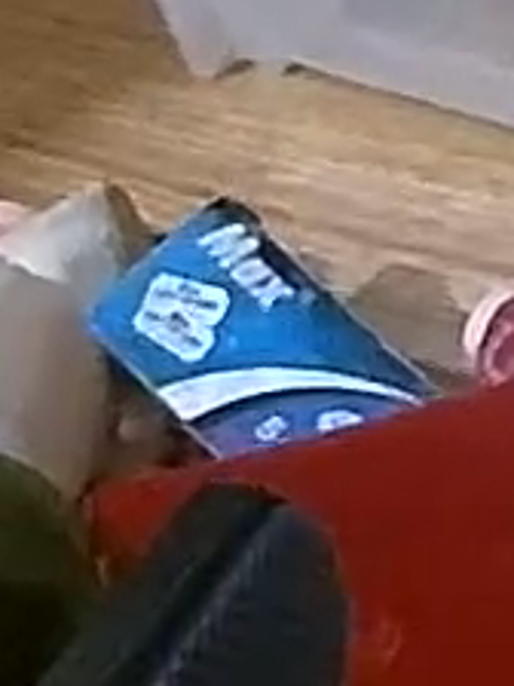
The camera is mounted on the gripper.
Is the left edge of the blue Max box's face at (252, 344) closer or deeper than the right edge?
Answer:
deeper
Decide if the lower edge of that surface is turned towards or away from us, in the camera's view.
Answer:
towards
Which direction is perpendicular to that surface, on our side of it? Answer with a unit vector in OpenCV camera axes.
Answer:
x=-0.22, y=-0.50, z=-0.84
